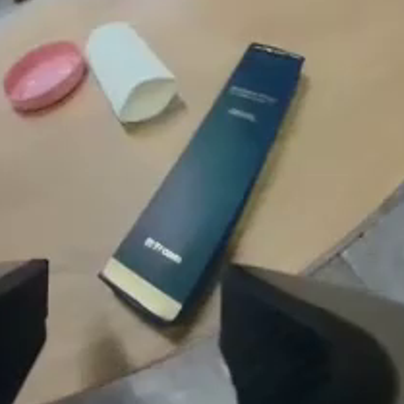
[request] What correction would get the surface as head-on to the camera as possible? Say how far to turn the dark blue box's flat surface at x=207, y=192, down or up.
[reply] Turn it 25 degrees down.
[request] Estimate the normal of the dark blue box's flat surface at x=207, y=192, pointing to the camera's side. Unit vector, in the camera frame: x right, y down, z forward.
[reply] x=-0.05, y=-0.39, z=-0.92
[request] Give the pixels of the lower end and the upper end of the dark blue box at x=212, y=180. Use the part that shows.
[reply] x=138, y=311 and x=274, y=44
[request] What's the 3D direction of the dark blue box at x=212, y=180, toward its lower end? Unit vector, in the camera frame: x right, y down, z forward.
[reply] x=-0.44, y=0.84, z=-0.33
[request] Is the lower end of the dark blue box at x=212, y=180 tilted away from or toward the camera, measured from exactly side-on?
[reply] Toward.
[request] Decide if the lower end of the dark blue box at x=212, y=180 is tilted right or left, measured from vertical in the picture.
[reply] Left.
